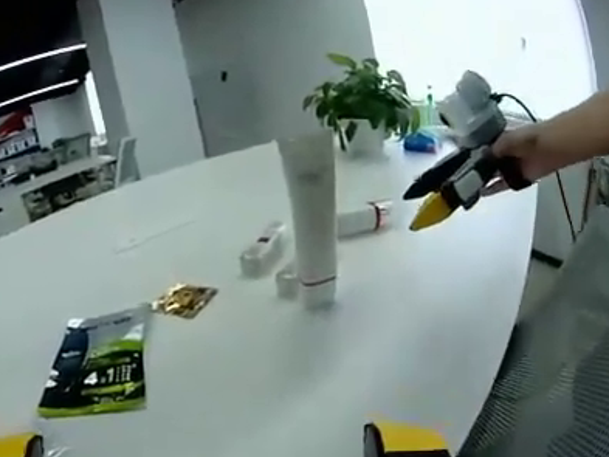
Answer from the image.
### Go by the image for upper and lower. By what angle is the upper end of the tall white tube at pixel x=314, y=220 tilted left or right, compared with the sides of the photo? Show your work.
Ends: upper x=306, y=133; lower x=316, y=307
Result: 3 degrees left

